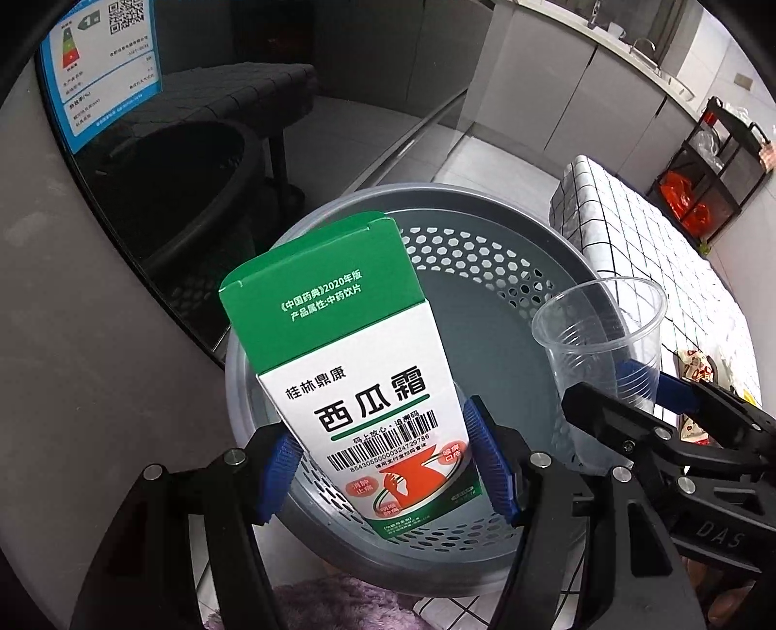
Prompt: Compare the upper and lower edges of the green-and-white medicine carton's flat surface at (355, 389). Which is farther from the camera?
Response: The lower edge.

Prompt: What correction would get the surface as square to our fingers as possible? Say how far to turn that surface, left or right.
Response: Turn it left by 15°.

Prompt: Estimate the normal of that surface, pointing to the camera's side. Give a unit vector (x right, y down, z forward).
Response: [0.28, 0.20, -0.94]

